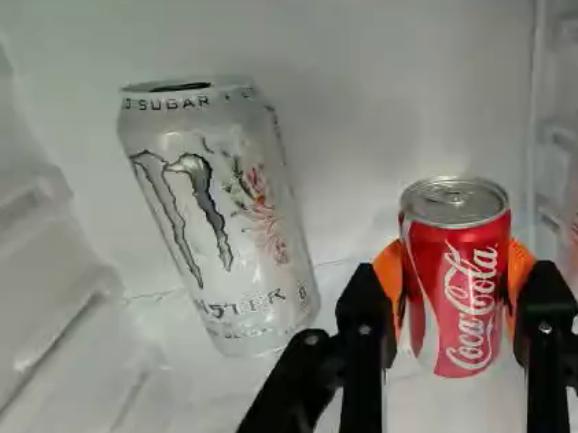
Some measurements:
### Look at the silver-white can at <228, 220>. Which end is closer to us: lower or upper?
The upper end

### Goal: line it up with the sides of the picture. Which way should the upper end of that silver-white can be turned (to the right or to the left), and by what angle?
Turn it 19° to the right

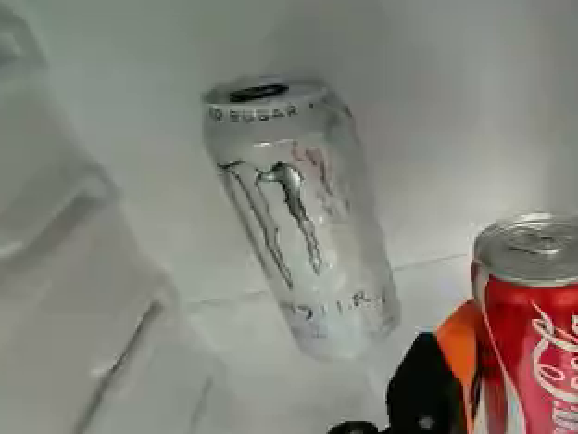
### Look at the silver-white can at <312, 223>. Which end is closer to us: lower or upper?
The upper end

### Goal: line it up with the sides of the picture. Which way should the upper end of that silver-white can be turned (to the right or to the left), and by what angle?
Turn it 18° to the right

